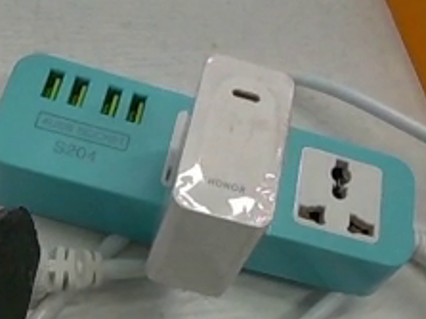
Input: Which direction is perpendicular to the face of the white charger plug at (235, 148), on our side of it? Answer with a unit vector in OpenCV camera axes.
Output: (0.22, -0.49, -0.84)
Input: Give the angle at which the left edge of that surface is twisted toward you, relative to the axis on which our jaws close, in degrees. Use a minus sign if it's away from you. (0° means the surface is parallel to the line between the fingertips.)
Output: 17
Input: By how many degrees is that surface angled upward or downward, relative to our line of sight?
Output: 31 deg upward.
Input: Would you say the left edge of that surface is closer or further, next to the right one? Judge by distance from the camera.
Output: Closer.
